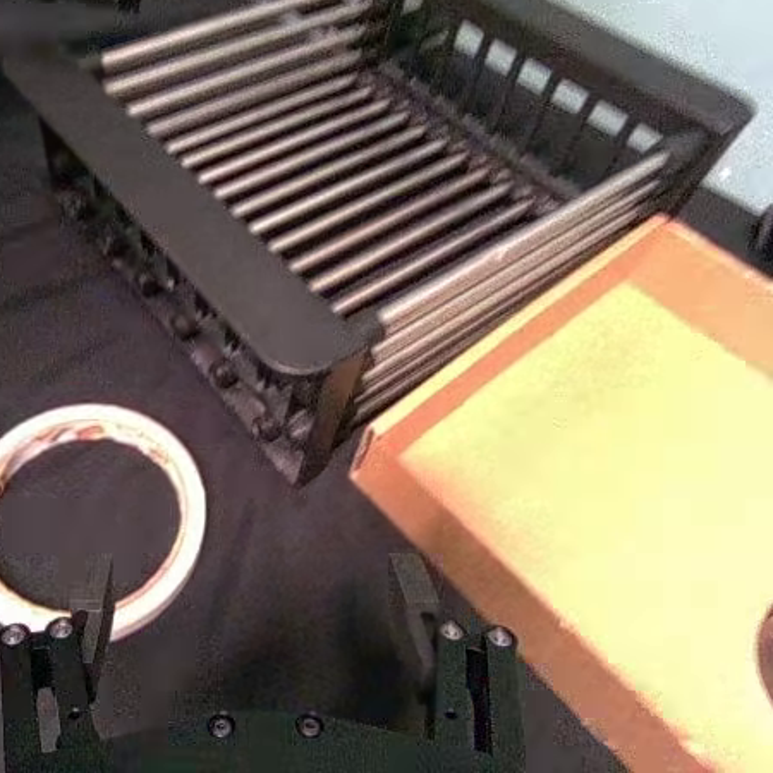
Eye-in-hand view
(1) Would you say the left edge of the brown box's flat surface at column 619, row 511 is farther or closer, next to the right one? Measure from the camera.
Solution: closer
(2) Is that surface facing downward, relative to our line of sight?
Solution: no
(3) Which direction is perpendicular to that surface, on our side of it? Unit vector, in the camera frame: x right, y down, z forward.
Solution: [0.21, -0.57, -0.79]
